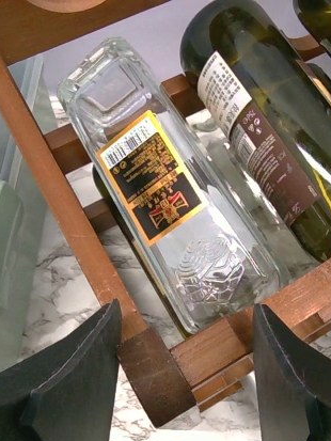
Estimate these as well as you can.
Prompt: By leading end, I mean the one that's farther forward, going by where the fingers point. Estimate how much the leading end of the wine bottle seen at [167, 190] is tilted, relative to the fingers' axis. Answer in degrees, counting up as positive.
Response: 26

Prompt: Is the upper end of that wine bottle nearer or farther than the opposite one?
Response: Farther

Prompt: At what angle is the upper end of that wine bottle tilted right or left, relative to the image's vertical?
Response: Left by 31 deg

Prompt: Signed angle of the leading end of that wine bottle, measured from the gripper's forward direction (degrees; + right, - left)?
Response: -33

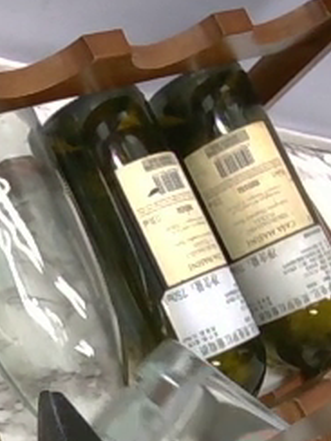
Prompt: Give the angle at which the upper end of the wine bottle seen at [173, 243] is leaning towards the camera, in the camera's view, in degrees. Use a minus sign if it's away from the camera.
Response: -8

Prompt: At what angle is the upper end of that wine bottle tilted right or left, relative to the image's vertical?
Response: Left by 26 deg

